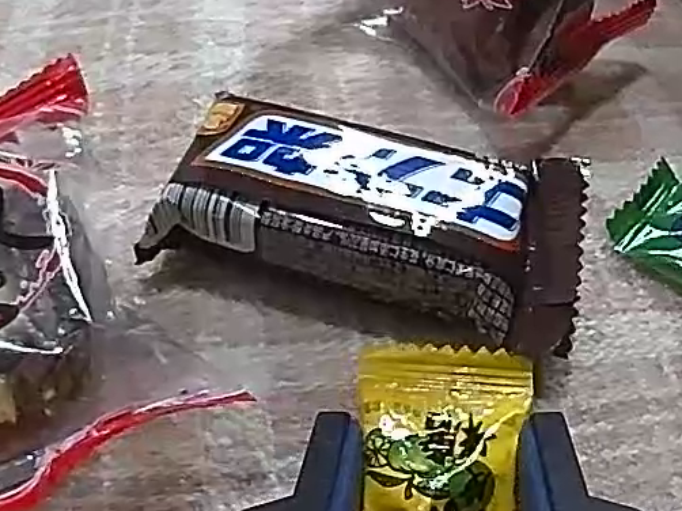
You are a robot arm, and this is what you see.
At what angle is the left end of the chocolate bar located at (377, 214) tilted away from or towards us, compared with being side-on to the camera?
Away from us by 5°
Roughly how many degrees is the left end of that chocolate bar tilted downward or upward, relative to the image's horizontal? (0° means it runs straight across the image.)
Upward by 17°
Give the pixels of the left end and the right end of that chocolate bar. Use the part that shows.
(163, 147) and (591, 280)
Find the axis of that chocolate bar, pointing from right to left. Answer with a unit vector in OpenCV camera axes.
[-0.95, -0.30, 0.11]
